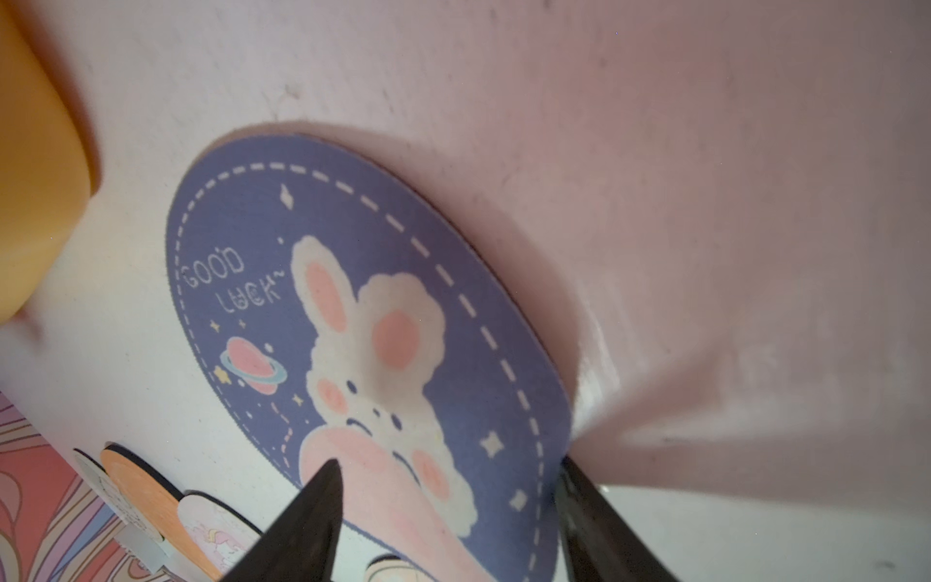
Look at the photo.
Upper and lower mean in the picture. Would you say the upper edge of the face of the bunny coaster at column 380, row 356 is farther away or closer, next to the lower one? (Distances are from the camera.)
Closer.
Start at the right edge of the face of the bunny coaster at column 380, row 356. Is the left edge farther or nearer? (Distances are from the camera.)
Farther.
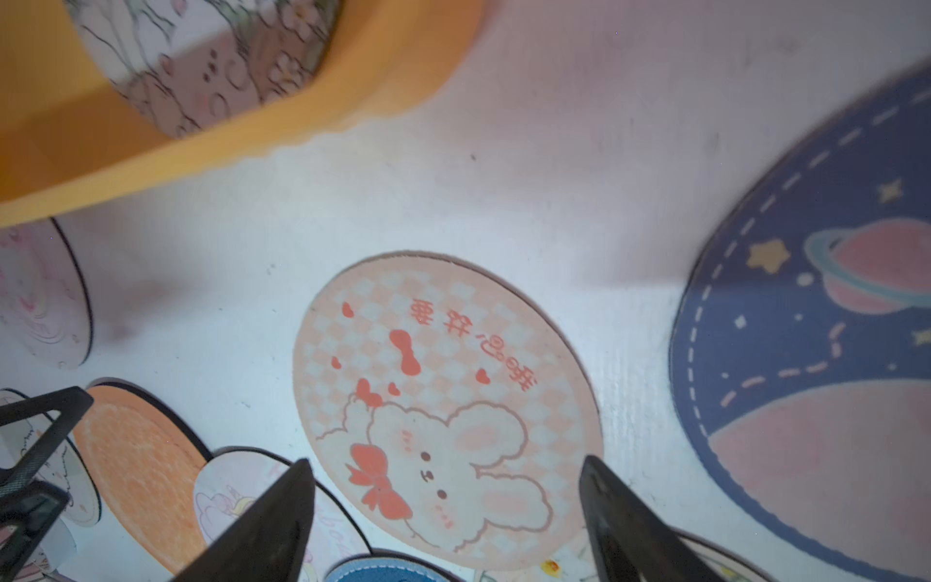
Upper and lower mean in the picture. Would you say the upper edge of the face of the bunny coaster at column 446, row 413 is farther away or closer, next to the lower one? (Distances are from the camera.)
Closer.
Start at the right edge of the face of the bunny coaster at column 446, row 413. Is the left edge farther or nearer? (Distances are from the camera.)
Farther.
